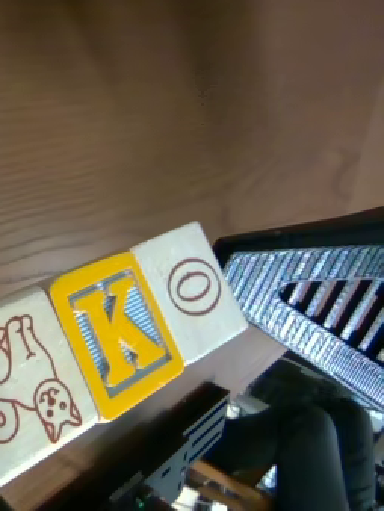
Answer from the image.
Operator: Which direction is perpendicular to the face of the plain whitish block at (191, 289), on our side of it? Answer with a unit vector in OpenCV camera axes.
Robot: [0.75, -0.25, -0.61]
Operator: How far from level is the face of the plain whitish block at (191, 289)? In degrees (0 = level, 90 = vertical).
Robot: 34 degrees
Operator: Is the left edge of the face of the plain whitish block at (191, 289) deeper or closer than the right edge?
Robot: Closer
